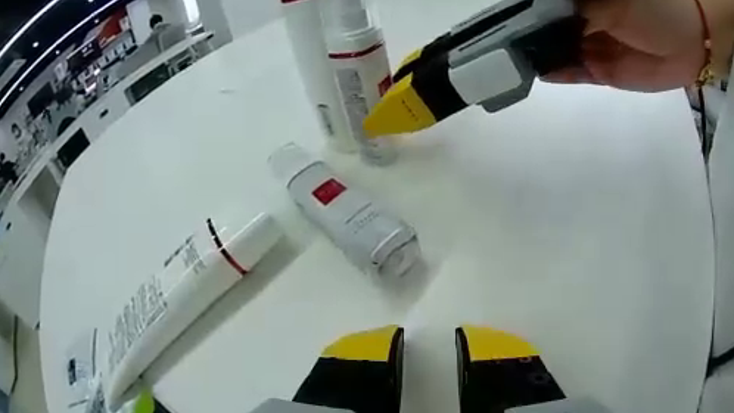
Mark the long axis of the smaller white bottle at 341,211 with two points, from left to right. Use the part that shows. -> 278,148 and 408,271
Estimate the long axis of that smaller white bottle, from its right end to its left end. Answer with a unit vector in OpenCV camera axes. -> x=-0.59, y=-0.49, z=0.64
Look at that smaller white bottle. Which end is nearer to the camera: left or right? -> the right end
